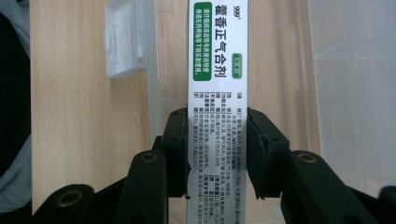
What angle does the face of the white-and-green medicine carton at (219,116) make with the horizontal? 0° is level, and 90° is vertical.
7°

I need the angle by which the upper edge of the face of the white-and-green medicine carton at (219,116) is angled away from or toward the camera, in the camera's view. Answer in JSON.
{"direction": "toward", "degrees": 1}

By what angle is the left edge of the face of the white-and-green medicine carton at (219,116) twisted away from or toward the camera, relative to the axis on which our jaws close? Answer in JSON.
{"direction": "none", "degrees": 0}

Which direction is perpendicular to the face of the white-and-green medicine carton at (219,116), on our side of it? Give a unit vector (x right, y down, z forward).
[0.00, 0.00, -1.00]

